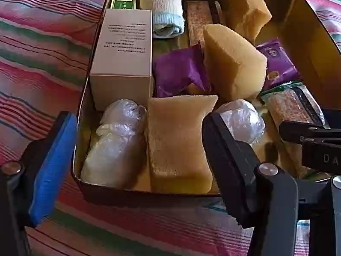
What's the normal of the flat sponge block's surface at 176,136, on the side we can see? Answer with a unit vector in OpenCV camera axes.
x=-0.08, y=-0.59, z=-0.81

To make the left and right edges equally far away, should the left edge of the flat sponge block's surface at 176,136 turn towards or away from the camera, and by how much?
Turn it towards the camera by 4°.

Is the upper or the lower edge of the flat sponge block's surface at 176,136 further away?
The upper edge.

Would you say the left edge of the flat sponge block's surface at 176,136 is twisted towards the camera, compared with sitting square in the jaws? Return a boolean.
False

